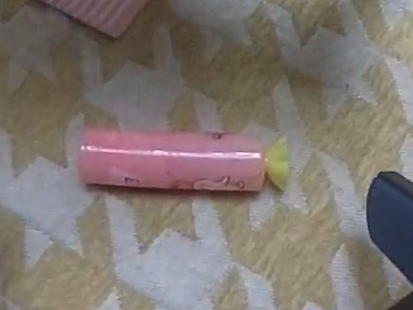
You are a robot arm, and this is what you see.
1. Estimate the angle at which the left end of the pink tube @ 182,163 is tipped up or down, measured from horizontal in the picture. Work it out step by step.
Ends: left 76,157; right 288,166
Result: Up by 2°.
